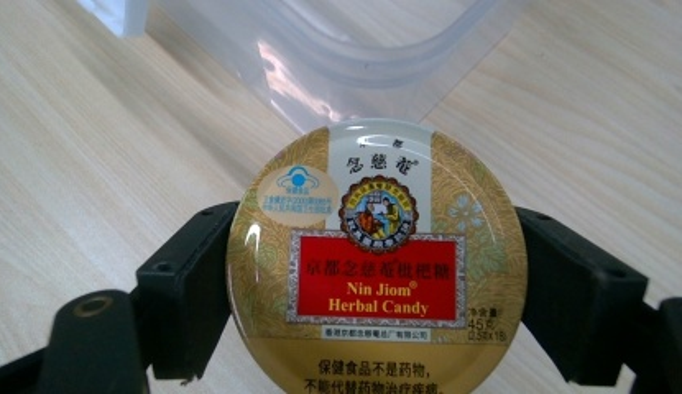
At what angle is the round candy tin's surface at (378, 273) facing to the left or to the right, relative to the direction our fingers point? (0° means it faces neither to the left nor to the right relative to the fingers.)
left by 1°
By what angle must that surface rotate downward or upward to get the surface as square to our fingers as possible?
turn it down by 25°
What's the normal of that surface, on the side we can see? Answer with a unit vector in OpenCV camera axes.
[0.02, -0.14, -0.99]
